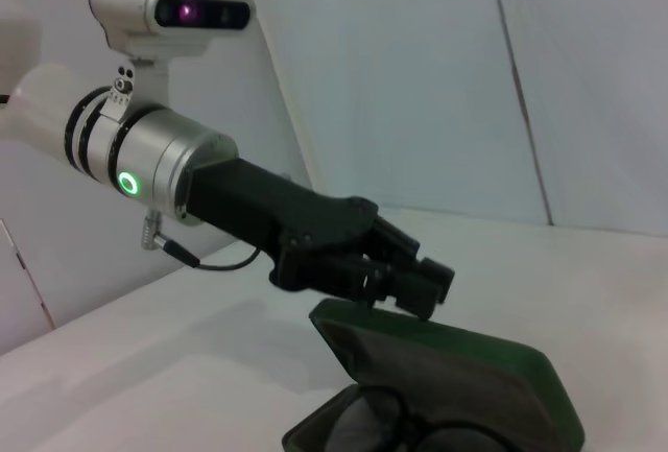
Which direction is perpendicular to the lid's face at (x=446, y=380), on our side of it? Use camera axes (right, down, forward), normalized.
x=-0.63, y=0.61, z=-0.48
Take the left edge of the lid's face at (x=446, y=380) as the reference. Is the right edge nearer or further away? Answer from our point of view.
nearer
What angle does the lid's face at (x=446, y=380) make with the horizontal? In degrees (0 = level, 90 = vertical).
76°
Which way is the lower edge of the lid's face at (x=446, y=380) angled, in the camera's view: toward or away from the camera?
away
